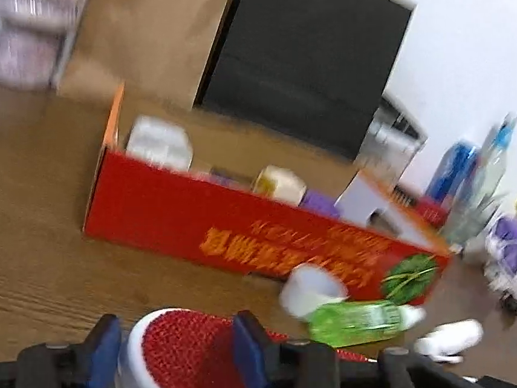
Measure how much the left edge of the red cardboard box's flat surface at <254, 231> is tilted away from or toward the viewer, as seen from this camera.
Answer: toward the viewer by 14 degrees
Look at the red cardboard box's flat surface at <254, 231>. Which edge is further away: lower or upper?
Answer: the lower edge
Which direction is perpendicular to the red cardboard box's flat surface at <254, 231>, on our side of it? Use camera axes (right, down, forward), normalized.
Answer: (0.21, 0.45, -0.87)
